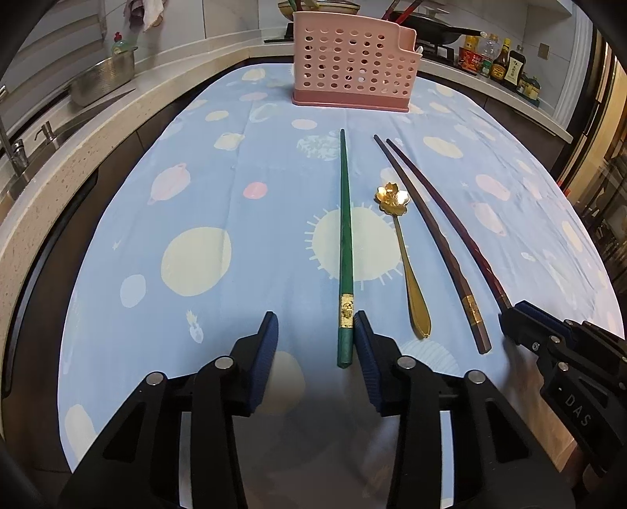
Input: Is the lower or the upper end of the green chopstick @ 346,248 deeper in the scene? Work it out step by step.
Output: Ends: upper 342,129; lower 344,368
Axis, lower to upper (right, down, forward): x=0.07, y=-0.82, z=0.57
Result: Upper
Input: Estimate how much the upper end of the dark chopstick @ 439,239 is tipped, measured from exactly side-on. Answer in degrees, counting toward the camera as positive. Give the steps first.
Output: Ends: upper 374,135; lower 486,353
Axis, lower to upper (right, down, forward): x=-0.15, y=-0.82, z=0.55
Result: -35
